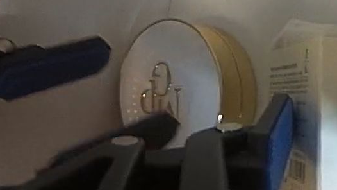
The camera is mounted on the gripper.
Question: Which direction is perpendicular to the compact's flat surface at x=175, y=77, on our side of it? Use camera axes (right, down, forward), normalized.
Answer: (-0.69, -0.03, -0.72)

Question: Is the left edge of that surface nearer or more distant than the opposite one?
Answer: More distant.

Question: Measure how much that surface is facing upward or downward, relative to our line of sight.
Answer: 5 degrees upward.

